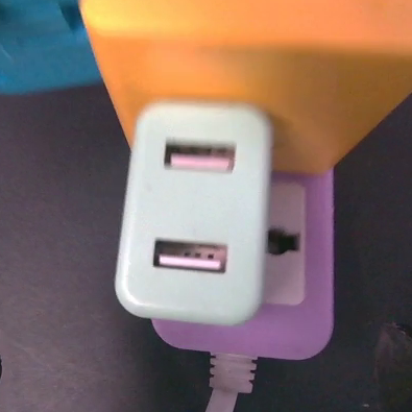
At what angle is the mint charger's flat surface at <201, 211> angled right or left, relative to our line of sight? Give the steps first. Normal (right, down, forward): [-0.04, -0.23, -0.97]
Result: Left by 3 degrees.
